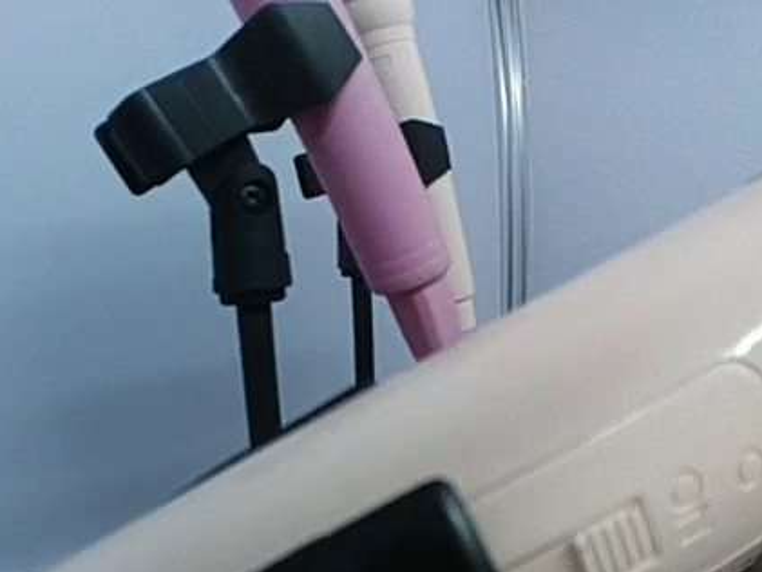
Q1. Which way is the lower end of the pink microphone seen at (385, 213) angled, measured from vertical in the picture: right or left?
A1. Right

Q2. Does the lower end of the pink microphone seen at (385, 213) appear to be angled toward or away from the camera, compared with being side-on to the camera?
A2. Away

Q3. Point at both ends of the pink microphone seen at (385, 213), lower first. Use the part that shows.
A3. (439, 351) and (325, 76)

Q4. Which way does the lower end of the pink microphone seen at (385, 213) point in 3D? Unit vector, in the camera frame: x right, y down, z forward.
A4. [0.36, 0.89, 0.29]

